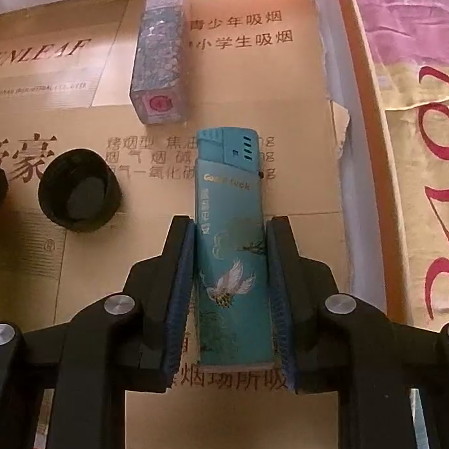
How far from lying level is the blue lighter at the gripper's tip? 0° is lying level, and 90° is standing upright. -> 1 degree
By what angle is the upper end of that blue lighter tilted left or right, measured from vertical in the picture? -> 3 degrees left
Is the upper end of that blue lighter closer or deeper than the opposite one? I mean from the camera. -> deeper
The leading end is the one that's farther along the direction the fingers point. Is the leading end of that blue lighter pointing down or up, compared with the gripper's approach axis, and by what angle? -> 39 degrees up
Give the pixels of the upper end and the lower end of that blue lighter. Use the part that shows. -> <225, 127> and <238, 366>
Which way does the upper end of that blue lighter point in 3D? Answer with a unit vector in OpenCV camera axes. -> (-0.04, -0.93, 0.37)
